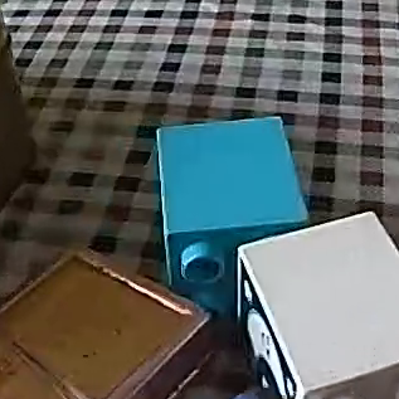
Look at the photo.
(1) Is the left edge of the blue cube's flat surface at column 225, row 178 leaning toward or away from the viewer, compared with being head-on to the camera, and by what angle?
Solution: away by 5 degrees
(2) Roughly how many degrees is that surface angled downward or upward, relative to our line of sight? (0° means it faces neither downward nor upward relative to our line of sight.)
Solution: up by 49 degrees
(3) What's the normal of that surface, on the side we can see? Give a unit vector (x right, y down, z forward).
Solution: [-0.08, -0.73, -0.68]
